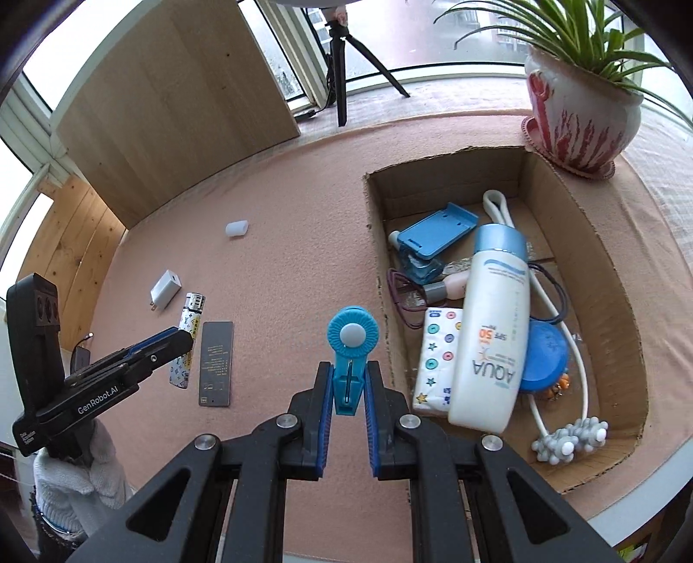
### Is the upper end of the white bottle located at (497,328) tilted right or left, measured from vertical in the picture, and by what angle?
6 degrees right

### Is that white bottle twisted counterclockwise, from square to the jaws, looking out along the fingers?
no

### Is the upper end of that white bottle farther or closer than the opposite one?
farther

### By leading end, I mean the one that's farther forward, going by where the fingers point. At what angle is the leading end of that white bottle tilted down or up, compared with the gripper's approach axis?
53 degrees up

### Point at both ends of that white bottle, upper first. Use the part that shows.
(501,224) and (478,430)

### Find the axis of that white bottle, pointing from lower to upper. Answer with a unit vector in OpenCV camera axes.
x=0.32, y=-0.85, z=0.42

